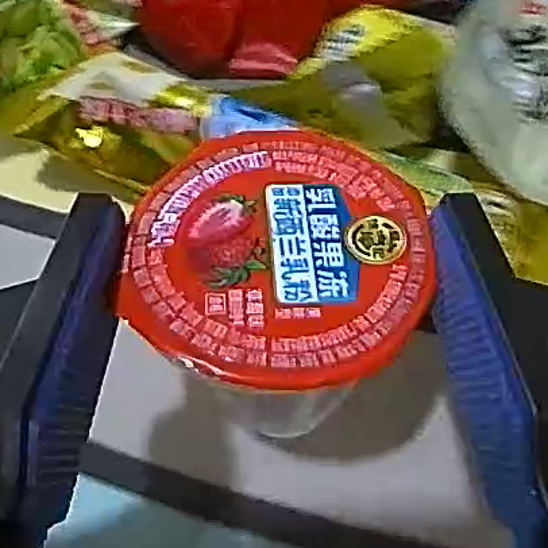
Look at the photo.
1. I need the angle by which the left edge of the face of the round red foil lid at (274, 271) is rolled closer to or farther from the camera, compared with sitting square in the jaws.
closer by 1°
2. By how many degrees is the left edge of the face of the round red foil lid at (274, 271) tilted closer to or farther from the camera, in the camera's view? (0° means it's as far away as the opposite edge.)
closer by 2°
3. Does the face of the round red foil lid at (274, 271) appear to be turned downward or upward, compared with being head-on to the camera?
up
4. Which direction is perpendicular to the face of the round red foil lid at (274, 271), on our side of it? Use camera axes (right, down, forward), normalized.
(0.03, -0.52, -0.85)
